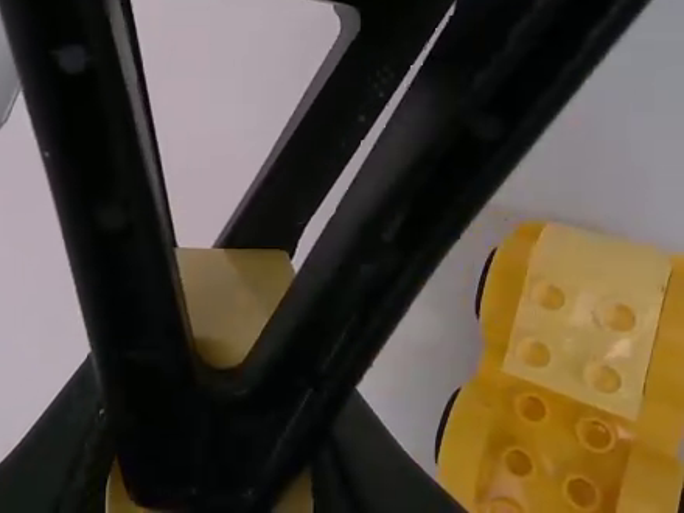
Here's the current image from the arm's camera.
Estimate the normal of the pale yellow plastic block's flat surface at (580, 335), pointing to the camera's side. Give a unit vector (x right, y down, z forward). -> x=-0.39, y=-0.17, z=-0.90
